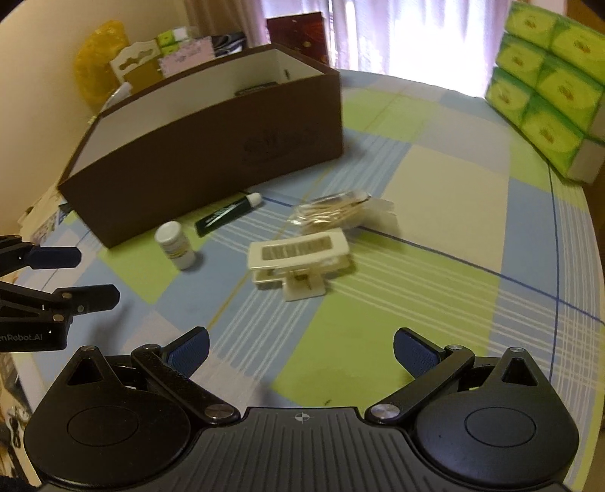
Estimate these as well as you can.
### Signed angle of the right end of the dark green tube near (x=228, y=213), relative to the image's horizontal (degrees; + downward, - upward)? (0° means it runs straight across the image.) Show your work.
Ends: right (x=261, y=197); left (x=196, y=230)
Result: -27

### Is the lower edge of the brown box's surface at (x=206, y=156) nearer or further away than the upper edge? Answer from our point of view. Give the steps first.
Normal (right, down, forward): [0.36, 0.73, -0.58]
Result: Further away

